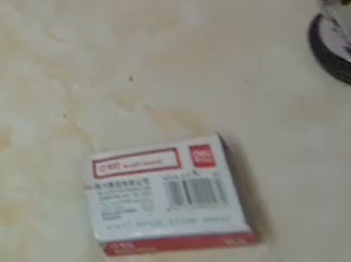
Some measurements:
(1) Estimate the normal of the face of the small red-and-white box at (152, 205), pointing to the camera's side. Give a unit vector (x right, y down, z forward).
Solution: [-0.31, -0.44, -0.84]
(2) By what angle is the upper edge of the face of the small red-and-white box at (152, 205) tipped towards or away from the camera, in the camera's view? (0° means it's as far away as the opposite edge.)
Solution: 25 deg away
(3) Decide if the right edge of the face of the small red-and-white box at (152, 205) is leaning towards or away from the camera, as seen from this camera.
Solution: towards
